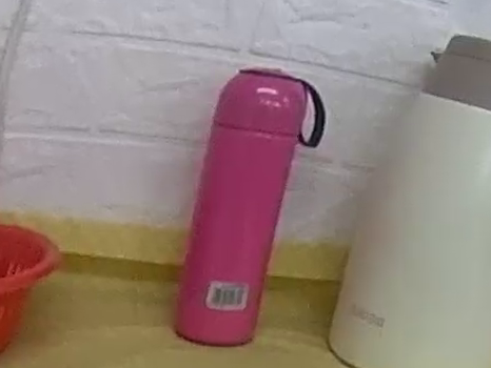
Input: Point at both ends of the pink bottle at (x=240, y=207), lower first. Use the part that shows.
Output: (x=210, y=345) and (x=278, y=71)
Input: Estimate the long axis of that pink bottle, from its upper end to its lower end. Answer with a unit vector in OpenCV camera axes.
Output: x=-0.21, y=0.97, z=0.08
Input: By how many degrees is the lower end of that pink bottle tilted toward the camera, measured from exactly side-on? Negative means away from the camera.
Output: -6
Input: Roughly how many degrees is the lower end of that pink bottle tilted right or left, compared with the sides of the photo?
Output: Left by 14°.
